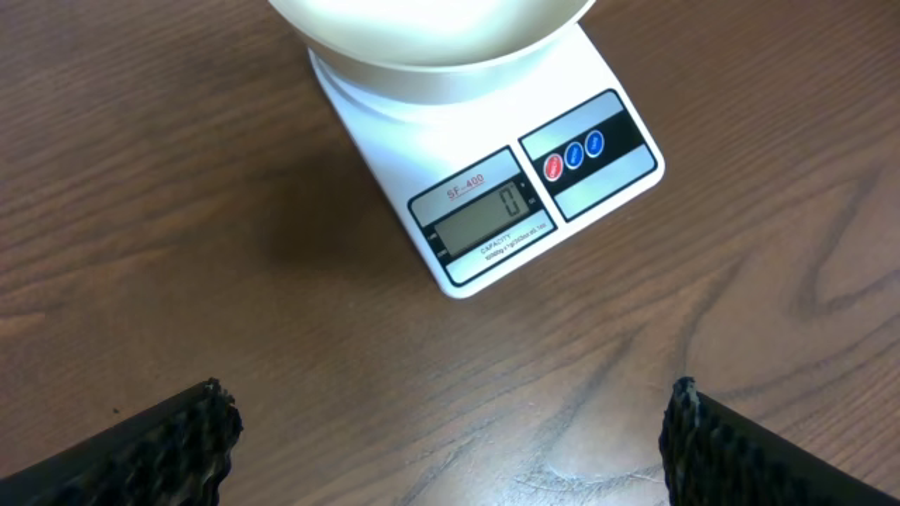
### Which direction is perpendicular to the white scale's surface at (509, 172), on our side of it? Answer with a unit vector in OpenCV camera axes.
x=0.08, y=-0.10, z=-0.99

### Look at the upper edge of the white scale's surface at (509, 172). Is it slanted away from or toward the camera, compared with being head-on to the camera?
Away

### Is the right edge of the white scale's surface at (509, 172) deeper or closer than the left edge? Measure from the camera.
Deeper

